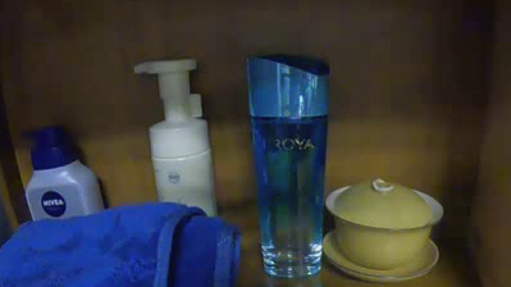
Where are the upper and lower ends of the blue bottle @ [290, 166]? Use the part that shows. [293, 55] and [288, 277]
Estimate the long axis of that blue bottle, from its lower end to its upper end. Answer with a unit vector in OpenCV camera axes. x=-0.02, y=-0.96, z=-0.27
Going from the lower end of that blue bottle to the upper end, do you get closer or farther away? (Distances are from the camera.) closer
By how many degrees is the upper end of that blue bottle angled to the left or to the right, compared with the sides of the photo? 1 deg right
